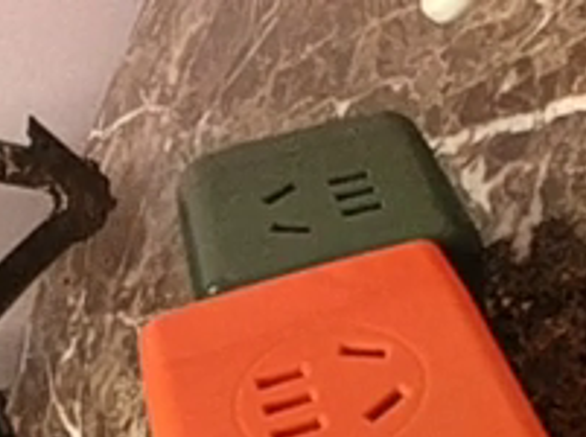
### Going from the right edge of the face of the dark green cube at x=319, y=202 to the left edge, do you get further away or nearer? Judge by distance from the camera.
Further away.

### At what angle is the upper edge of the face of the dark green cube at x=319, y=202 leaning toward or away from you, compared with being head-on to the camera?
55 degrees away.

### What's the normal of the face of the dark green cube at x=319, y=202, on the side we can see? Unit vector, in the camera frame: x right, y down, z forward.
(-0.16, -0.80, -0.58)

